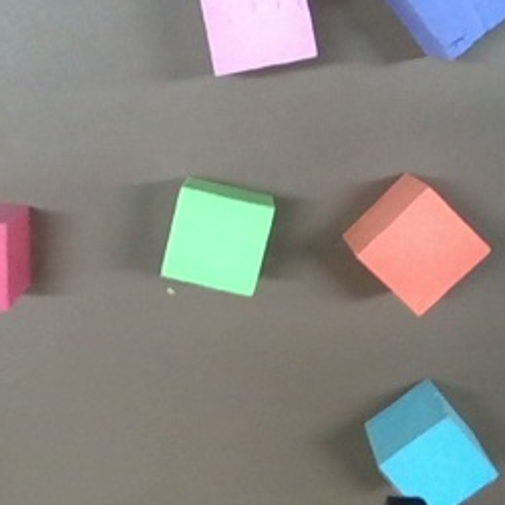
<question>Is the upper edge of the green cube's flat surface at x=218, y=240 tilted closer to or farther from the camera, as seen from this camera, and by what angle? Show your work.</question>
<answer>Normal (right, down, forward): x=0.03, y=0.23, z=-0.97
Result: Closer by 12°.</answer>
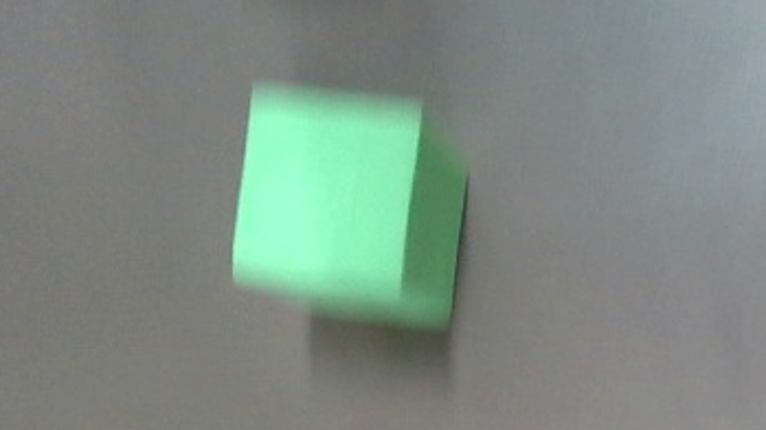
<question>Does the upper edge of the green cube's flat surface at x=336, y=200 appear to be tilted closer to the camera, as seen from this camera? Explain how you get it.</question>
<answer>Normal (right, down, forward): x=-0.36, y=-0.26, z=-0.90
Result: No.</answer>
